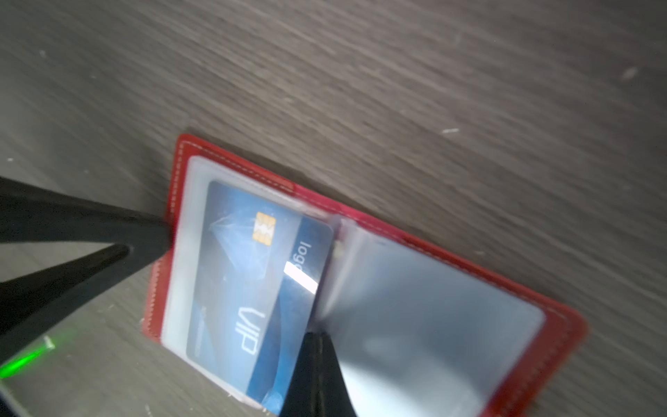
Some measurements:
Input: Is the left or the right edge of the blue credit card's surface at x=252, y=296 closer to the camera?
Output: The right edge.
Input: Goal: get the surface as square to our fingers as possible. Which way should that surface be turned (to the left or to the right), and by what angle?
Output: Turn it to the right by 16°.
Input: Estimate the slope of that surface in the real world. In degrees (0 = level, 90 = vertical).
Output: 4°.
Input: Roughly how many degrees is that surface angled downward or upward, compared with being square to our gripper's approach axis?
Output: Upward by 18°.
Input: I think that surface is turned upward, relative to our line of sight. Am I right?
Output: No.
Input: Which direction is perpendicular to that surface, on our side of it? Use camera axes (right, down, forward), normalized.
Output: x=-0.24, y=0.14, z=-0.96
